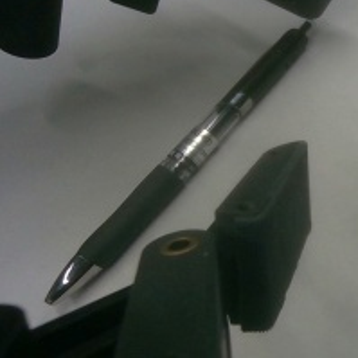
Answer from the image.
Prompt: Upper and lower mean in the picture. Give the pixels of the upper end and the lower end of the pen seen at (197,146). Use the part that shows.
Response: (310,24) and (52,304)

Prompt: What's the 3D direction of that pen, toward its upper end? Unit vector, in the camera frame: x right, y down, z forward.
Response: x=0.62, y=-0.77, z=0.13

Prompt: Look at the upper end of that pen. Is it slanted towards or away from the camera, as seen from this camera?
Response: Away

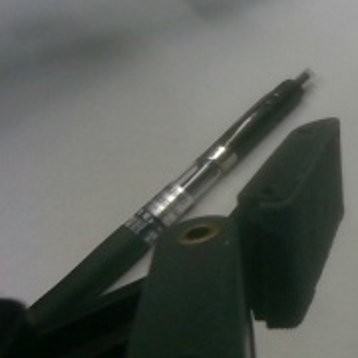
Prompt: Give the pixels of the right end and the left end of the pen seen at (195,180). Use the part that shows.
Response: (310,73) and (37,327)

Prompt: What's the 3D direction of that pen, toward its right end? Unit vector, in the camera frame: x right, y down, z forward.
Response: x=0.69, y=-0.70, z=0.18

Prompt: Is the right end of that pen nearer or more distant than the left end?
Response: More distant

